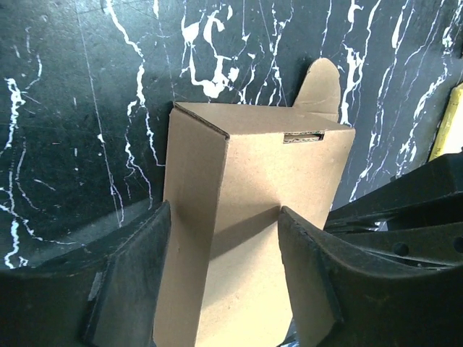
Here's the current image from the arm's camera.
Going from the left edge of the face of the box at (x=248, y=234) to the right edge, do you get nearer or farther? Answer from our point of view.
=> farther
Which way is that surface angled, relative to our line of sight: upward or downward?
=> downward
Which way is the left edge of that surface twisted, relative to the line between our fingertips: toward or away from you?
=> toward me
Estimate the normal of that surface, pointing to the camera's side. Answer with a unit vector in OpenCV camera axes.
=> [0.58, 0.40, -0.71]
